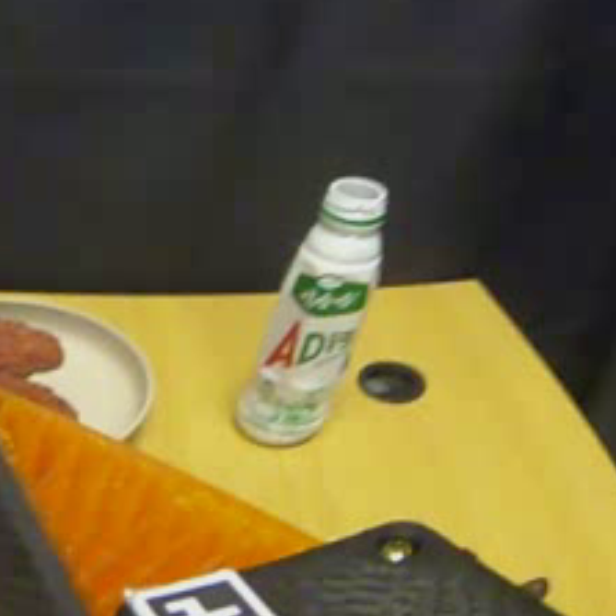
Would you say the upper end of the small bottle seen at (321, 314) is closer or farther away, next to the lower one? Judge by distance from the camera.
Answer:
closer
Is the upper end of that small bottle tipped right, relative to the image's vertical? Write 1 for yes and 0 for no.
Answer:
1
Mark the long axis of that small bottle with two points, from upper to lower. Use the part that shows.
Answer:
(360, 178) and (269, 446)
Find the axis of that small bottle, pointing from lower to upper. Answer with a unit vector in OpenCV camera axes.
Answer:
(0.24, -0.90, -0.35)
